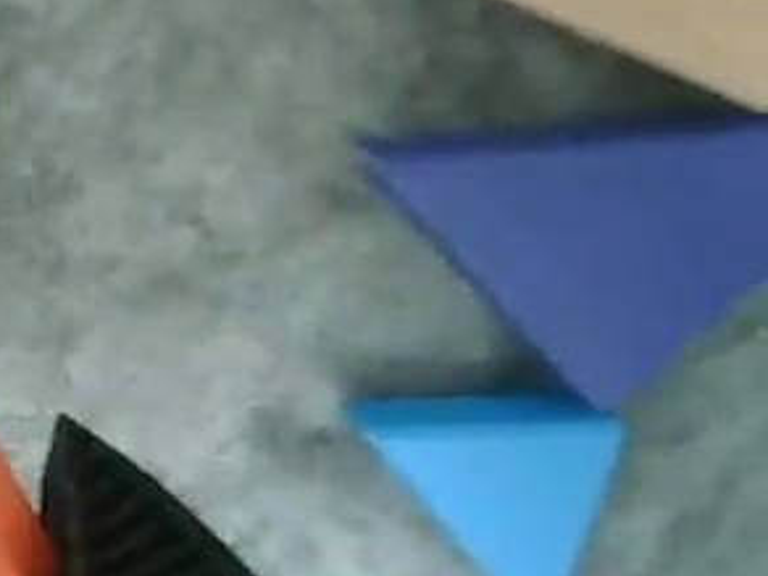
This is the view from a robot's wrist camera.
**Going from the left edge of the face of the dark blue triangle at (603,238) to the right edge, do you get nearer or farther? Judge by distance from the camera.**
farther

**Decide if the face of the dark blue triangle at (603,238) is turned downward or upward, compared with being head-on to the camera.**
down

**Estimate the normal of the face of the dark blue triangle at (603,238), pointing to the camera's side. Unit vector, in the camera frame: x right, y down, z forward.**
(0.40, 0.44, -0.81)

